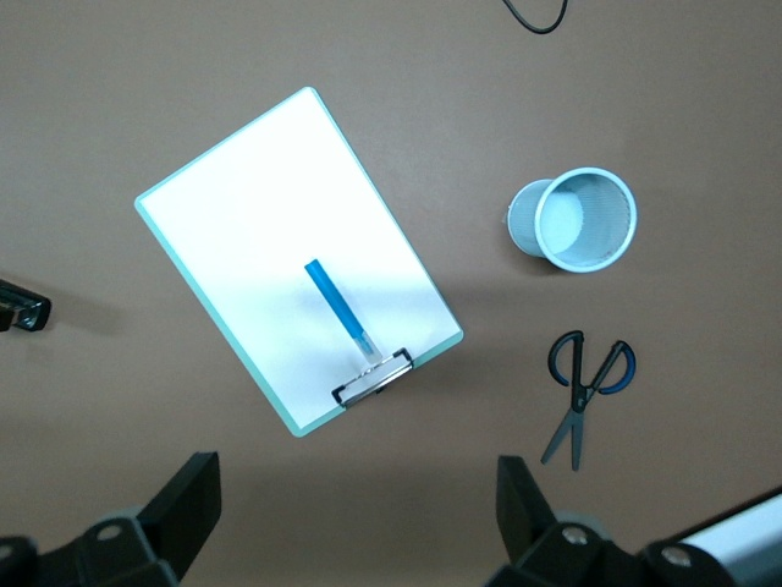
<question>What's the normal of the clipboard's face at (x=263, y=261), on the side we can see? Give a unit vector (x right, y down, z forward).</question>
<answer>[0.01, 0.13, -0.99]</answer>
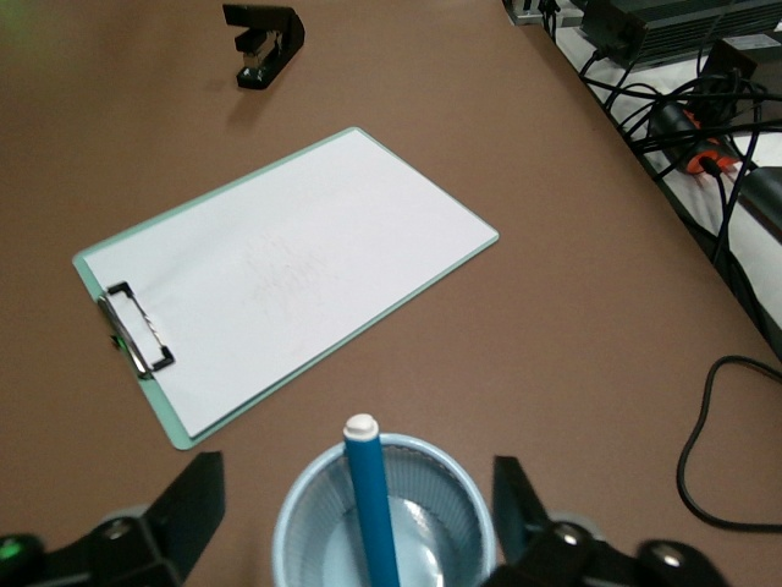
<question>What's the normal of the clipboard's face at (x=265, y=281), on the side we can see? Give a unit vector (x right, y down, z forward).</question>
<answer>[0.01, -0.61, -0.79]</answer>
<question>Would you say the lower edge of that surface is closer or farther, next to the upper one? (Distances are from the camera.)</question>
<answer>closer</answer>
